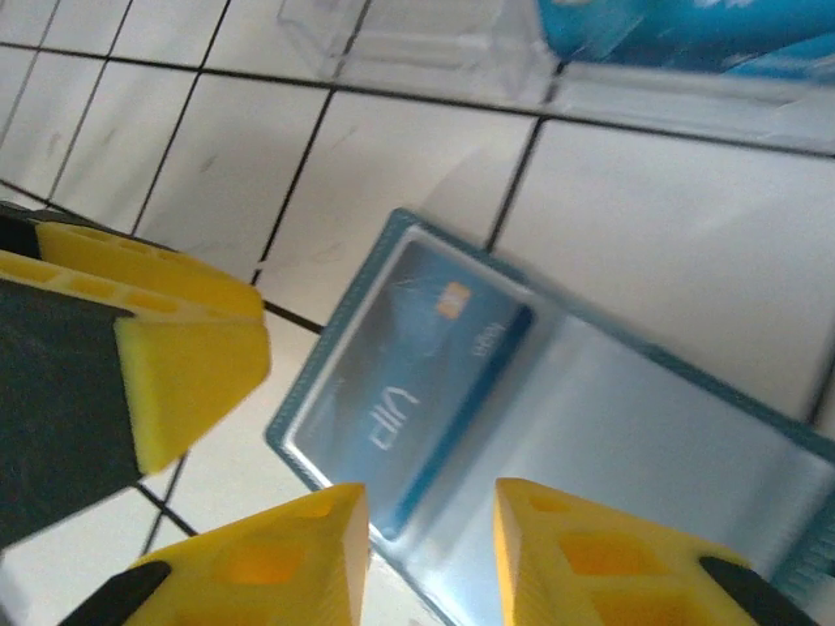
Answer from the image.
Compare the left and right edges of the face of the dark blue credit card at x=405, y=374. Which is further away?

Left.

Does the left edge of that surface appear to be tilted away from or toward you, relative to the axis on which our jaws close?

Away.

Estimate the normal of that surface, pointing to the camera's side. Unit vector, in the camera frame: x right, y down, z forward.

[-0.48, -0.21, -0.85]

